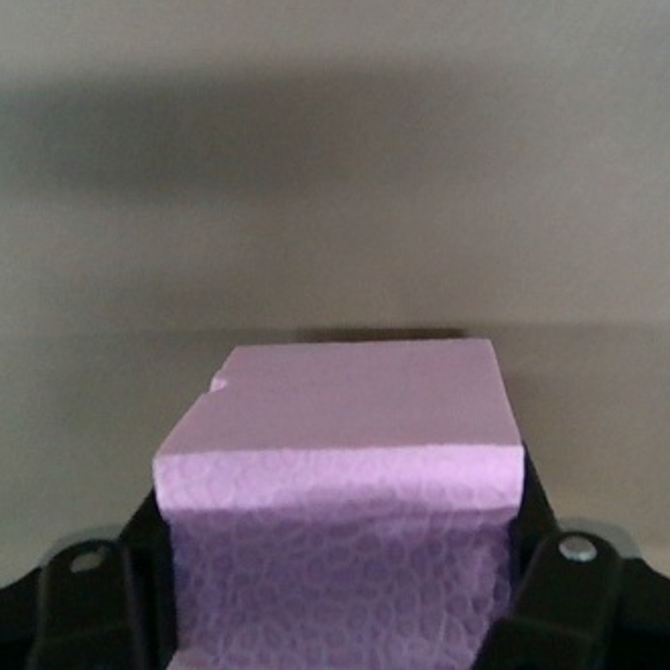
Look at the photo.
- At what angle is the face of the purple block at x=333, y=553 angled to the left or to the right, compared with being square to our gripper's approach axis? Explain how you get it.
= Normal (right, down, forward): x=-0.07, y=0.28, z=-0.96
Fingers: x=0.08, y=-0.30, z=0.95
Result: To the right by 1 degree.
